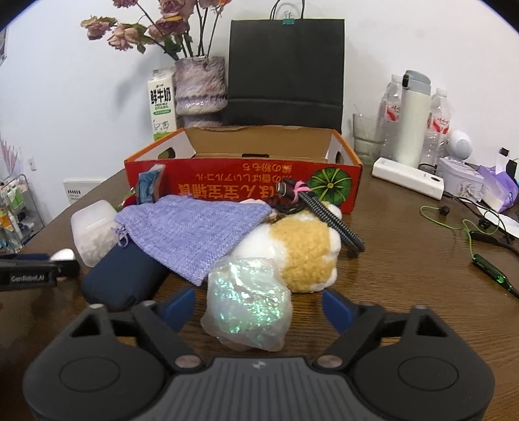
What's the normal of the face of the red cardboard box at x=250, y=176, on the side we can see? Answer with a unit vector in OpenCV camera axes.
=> x=-0.12, y=0.54, z=-0.83
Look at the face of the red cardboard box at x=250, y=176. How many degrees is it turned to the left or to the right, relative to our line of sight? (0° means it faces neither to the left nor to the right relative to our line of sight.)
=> left by 10 deg
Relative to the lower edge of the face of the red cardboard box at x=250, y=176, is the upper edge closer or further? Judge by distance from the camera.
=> closer
